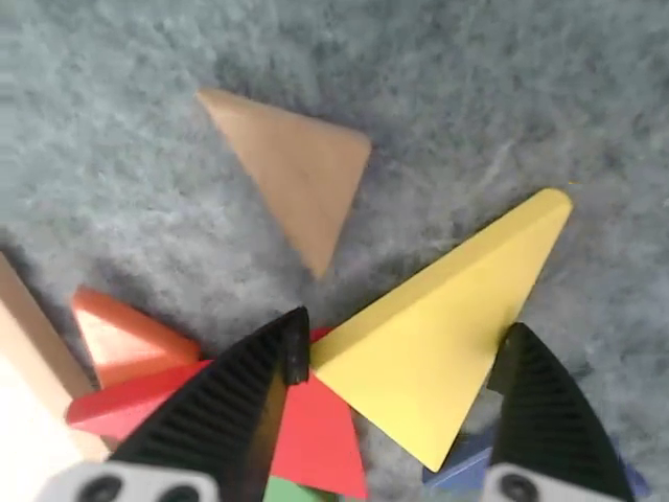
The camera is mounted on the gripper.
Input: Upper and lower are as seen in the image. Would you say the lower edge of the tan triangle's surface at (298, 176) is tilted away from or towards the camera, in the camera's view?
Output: Away
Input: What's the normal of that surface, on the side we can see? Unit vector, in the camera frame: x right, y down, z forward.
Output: [-0.02, 0.52, -0.86]
